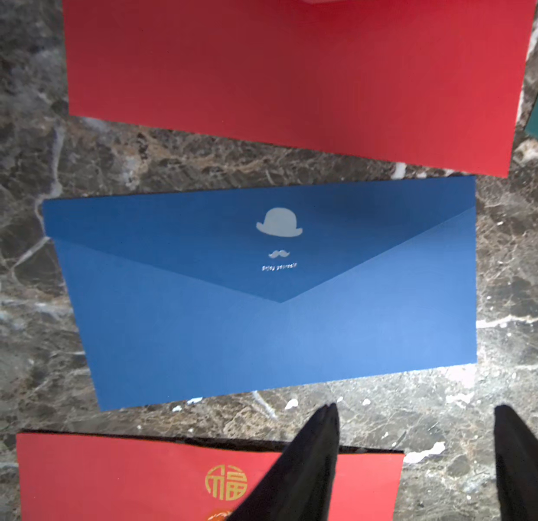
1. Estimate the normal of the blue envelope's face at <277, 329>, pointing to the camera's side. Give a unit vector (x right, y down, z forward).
[-0.30, 0.23, -0.93]
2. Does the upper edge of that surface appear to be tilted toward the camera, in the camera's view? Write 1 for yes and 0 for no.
1
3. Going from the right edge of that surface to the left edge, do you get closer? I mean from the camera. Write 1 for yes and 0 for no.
0
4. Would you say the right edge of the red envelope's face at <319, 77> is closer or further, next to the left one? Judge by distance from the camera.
Closer
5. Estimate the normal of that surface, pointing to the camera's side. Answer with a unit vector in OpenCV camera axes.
[-0.31, 0.22, -0.92]
